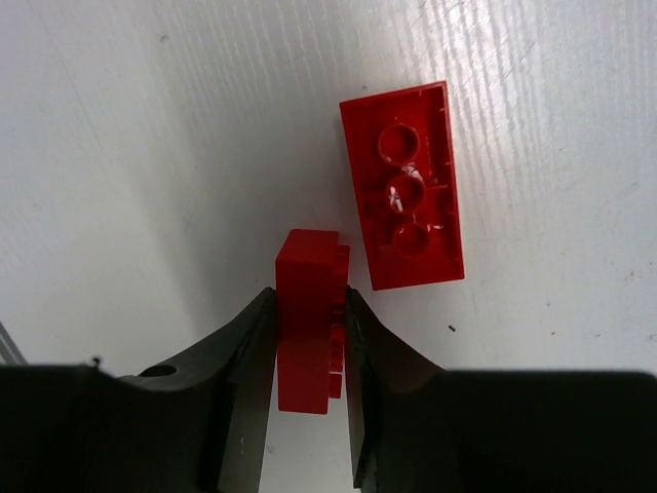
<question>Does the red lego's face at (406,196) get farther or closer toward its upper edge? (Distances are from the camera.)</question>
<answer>Closer.</answer>
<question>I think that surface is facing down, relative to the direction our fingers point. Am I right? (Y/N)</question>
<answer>N</answer>
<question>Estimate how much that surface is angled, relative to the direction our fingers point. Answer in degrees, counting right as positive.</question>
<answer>-9</answer>
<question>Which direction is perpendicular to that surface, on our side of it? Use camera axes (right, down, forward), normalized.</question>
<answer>x=-0.13, y=0.33, z=-0.93</answer>
